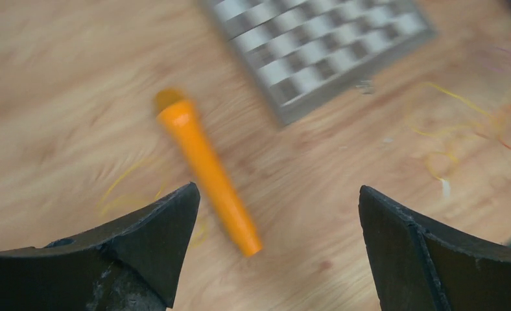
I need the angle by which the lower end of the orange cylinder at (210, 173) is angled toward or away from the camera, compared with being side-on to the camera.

7° toward the camera

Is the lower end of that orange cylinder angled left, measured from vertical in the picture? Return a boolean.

false

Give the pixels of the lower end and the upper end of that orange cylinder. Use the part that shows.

(255, 253) and (165, 90)

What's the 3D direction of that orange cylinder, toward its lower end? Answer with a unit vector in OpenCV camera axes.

[0.49, 0.87, -0.09]

